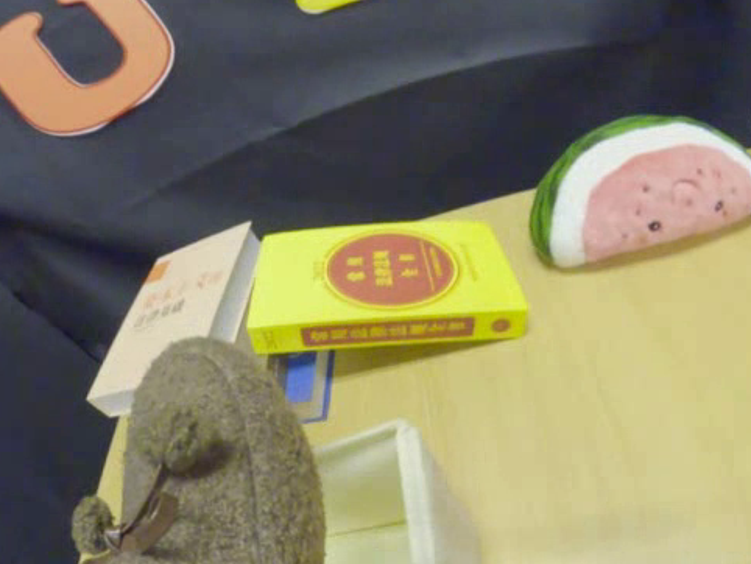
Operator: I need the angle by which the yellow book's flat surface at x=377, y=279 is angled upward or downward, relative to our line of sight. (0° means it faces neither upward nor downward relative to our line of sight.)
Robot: 51 degrees upward
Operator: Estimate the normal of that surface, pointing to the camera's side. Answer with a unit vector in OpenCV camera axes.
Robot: (-0.07, -0.77, -0.64)
